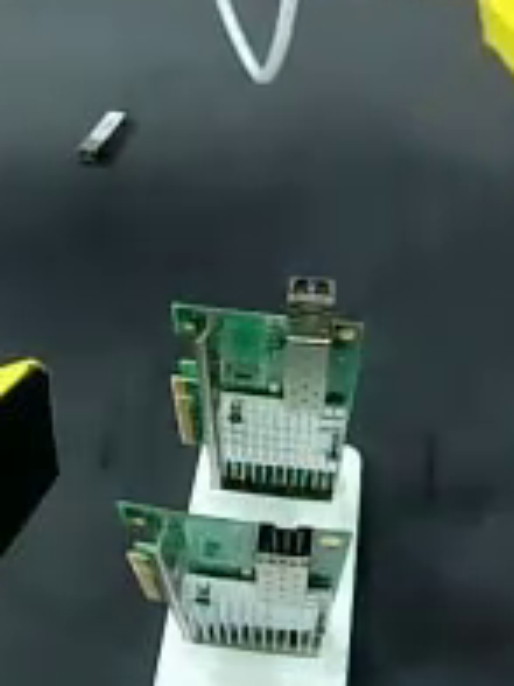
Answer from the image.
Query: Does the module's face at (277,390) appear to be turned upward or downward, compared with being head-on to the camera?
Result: Downward
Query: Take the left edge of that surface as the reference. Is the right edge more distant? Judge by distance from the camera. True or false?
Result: False
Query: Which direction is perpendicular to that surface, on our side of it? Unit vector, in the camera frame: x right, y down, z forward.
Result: [-0.20, 0.74, -0.64]
